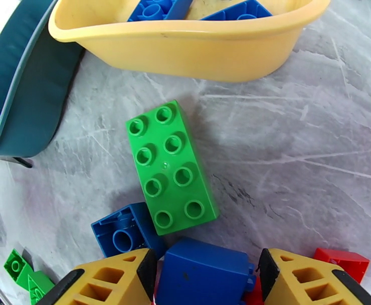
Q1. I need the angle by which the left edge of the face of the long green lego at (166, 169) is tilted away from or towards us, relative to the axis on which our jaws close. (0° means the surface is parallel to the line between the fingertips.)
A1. 9 degrees away from us

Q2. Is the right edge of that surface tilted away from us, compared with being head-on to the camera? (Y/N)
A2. N

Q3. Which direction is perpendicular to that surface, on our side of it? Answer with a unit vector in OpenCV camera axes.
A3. (-0.25, -0.15, -0.96)

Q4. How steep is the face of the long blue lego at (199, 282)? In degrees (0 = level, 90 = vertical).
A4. 2 degrees

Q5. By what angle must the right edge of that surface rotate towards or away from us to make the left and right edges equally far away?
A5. turn it 14 degrees away from us

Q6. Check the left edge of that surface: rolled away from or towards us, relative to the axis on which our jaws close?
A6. away from us

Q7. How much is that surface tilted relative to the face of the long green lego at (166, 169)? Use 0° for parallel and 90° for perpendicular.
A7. 2 degrees

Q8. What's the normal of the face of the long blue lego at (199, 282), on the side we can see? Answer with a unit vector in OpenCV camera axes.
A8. (-0.27, -0.17, -0.95)

